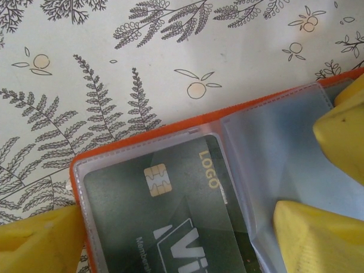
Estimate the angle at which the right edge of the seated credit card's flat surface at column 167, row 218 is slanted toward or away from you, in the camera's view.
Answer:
1° away
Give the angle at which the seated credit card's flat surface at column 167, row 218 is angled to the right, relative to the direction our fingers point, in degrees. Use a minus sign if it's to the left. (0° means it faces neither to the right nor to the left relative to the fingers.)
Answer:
4
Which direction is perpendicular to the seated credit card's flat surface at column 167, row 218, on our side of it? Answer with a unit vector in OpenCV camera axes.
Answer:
[0.07, -0.09, -0.99]
